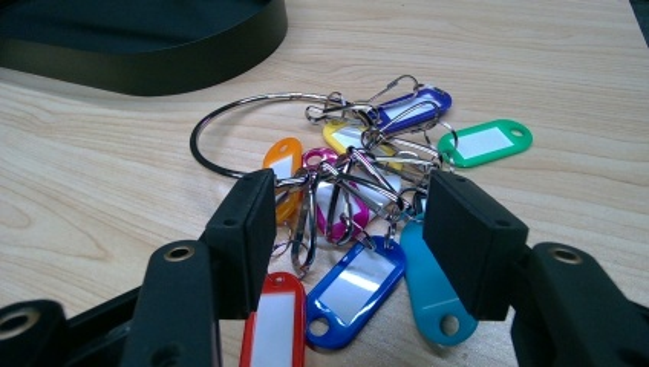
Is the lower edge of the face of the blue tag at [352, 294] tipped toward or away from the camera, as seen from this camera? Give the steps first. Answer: Normal (right, down, forward): (-0.12, -0.63, -0.77)
Result: Toward.
